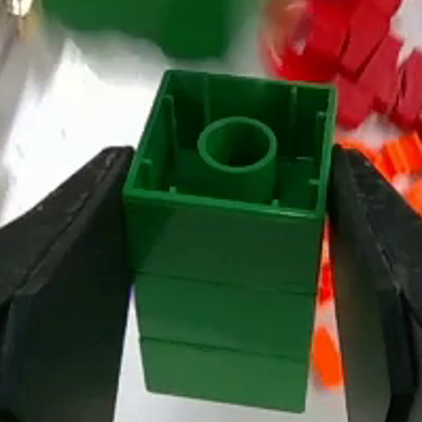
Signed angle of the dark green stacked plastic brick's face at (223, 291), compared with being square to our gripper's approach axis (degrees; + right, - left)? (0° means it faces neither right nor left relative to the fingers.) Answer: -6
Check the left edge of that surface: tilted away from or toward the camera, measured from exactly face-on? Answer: Away from the camera.
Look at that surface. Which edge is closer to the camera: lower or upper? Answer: The upper edge.
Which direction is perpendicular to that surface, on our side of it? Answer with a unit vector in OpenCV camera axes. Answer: [-0.14, 0.75, -0.64]
